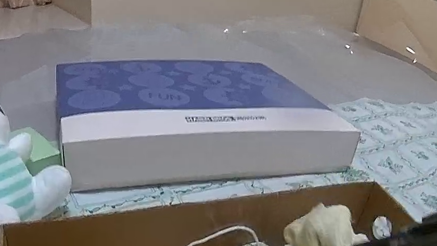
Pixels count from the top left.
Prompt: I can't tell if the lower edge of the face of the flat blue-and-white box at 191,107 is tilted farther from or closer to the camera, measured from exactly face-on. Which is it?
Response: Closer to the camera.

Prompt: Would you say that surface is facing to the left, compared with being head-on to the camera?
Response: No.

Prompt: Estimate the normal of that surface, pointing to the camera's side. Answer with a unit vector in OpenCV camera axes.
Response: x=0.14, y=-0.90, z=-0.40

